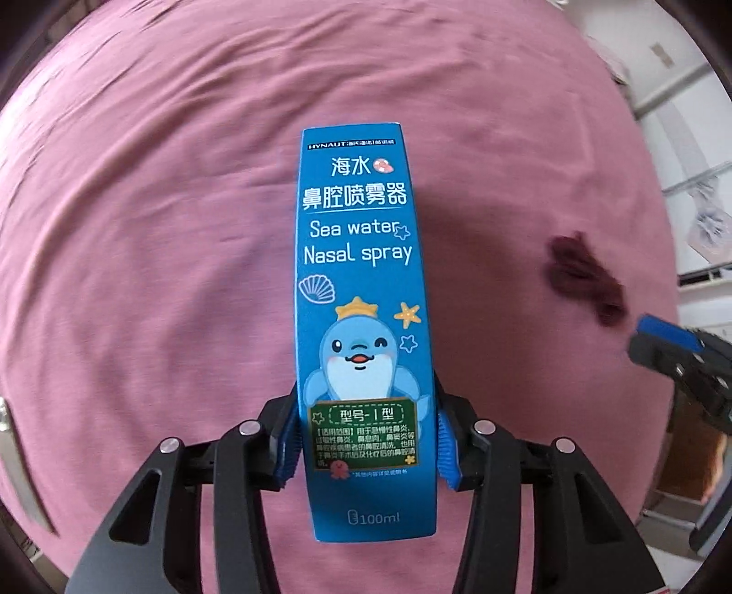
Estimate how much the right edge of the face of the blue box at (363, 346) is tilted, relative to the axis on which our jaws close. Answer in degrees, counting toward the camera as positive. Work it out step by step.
Normal (right, down, forward): (0.02, -0.21, -0.98)
Line between the fingertips: (1.00, 0.01, 0.01)
Result: -1

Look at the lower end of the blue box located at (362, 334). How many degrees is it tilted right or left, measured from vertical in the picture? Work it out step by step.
Ends: lower (382, 542); upper (346, 124)
Result: 5° right

